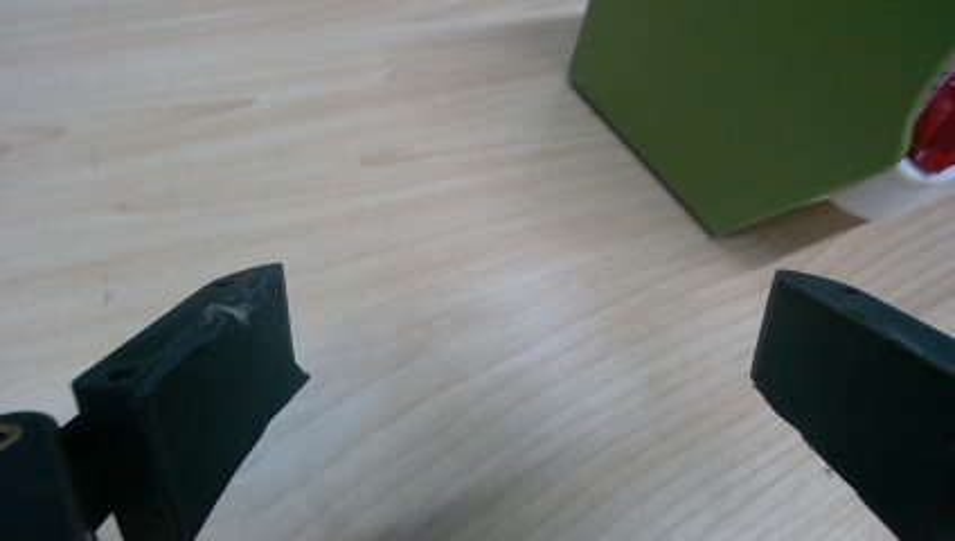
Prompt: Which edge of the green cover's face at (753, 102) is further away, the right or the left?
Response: Left

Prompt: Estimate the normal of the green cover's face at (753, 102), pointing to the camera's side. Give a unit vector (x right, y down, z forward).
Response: x=-0.89, y=0.28, z=-0.36

